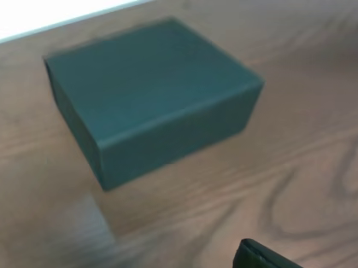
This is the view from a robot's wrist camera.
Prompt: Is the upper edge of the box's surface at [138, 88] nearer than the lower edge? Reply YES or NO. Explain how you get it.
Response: Normal (right, down, forward): (0.13, -0.68, -0.72)
Result: NO

